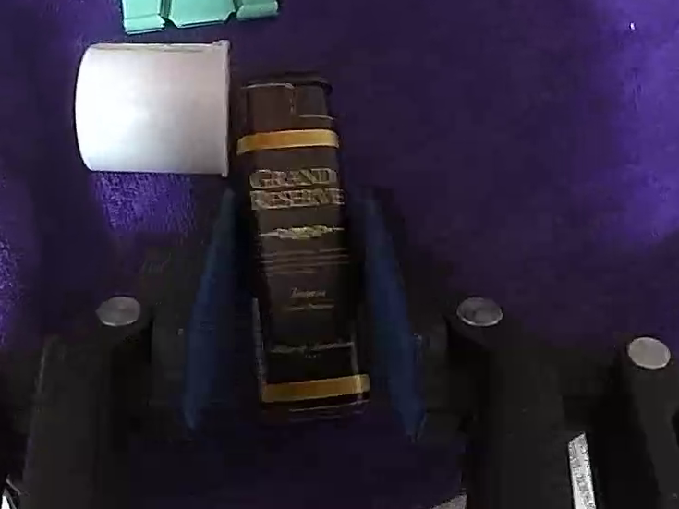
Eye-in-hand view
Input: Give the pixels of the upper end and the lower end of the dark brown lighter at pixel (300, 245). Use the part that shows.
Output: (279, 76) and (321, 413)
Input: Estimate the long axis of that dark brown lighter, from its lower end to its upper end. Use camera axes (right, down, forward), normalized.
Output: x=-0.14, y=-0.98, z=0.16
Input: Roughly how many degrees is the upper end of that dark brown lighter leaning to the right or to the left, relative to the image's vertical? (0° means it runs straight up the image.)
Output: 7° to the left.
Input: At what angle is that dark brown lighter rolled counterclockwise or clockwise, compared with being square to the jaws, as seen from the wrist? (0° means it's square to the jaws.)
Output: 9° counterclockwise.
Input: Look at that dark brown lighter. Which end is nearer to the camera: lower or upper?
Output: The lower end.
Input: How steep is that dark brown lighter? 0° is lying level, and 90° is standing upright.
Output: 1°.
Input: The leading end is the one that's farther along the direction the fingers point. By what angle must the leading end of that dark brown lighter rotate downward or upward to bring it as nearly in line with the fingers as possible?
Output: Turn it 46° downward.
